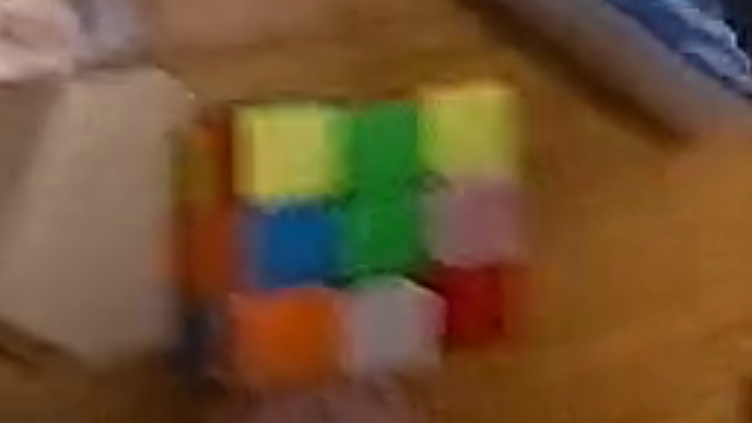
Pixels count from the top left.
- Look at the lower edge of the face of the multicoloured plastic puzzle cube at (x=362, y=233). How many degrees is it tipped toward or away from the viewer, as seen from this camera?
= 4 degrees away
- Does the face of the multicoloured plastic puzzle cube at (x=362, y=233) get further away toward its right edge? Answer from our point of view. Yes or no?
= yes
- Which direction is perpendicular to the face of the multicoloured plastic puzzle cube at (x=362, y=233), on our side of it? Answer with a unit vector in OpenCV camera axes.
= (0.44, 0.05, -0.90)
